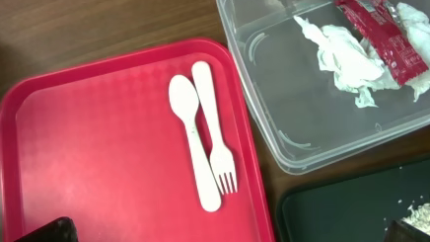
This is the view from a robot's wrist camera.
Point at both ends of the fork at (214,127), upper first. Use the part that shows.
(199,61) and (229,193)
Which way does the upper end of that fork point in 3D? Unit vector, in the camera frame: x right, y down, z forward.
x=-0.22, y=-0.95, z=0.21
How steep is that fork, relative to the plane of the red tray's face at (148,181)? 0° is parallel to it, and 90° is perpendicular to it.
0°
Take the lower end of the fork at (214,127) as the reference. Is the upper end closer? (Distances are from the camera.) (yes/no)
no
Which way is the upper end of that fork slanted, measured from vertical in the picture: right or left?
left
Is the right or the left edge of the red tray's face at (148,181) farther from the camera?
the left edge
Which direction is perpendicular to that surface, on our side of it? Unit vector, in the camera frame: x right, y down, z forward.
x=-0.15, y=-0.18, z=-0.97
